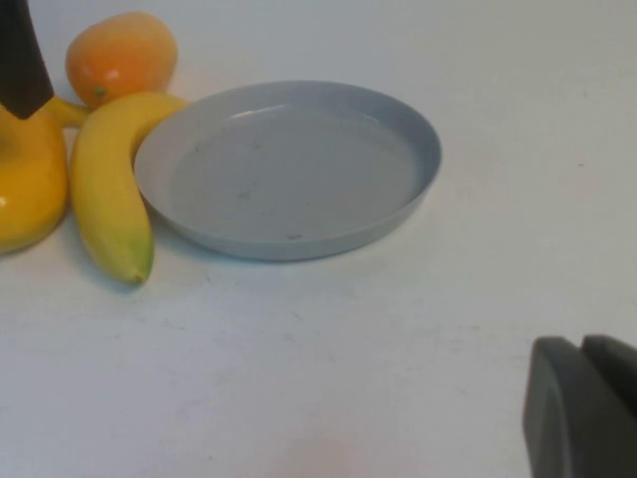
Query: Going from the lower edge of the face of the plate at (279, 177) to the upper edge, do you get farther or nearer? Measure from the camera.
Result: farther
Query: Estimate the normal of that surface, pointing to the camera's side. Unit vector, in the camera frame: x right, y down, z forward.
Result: x=-0.02, y=-0.73, z=-0.68
